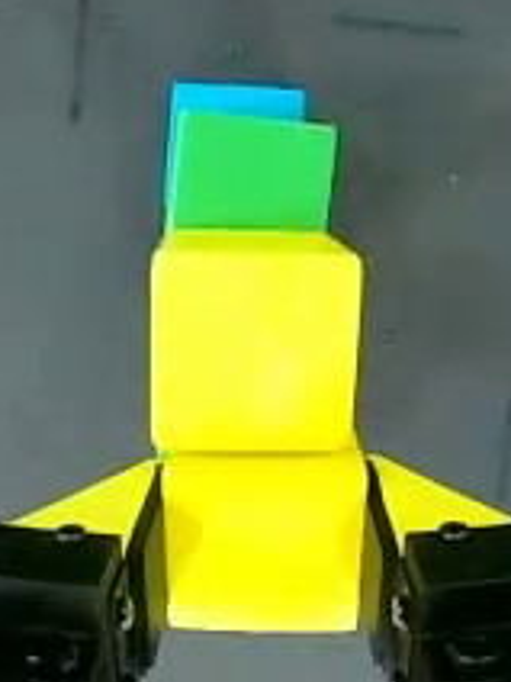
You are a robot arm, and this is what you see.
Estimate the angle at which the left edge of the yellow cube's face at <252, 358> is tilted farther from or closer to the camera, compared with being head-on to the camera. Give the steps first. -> Normal (right, down, forward): x=0.04, y=0.32, z=-0.95
Result: 2° closer
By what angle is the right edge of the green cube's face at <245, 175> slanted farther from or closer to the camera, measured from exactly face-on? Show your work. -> Normal (right, down, forward): x=0.07, y=0.25, z=-0.96
Result: 3° farther
